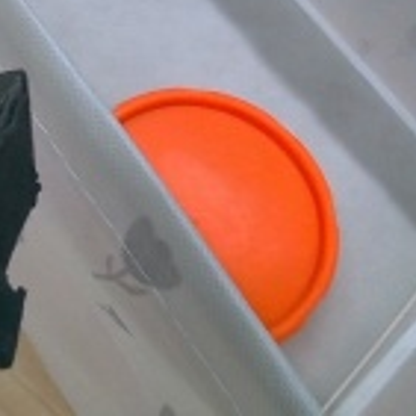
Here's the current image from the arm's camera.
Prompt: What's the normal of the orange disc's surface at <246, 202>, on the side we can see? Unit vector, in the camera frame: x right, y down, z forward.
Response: [0.27, -0.29, -0.92]

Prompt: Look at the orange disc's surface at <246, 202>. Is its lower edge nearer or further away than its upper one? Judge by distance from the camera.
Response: nearer

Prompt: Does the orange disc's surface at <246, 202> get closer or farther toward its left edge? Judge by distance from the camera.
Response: closer

